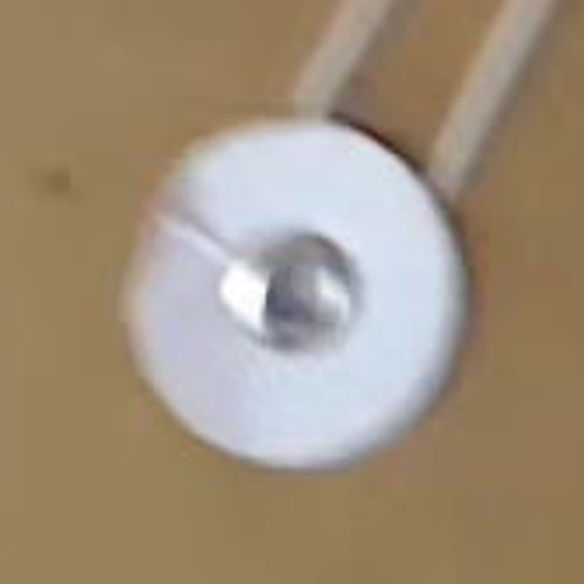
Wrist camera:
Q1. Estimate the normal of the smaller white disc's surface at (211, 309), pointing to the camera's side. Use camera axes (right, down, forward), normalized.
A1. (-0.04, 0.26, -0.97)

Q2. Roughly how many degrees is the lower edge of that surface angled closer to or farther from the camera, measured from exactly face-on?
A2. 15° farther

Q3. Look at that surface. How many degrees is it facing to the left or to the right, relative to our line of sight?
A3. 5° left

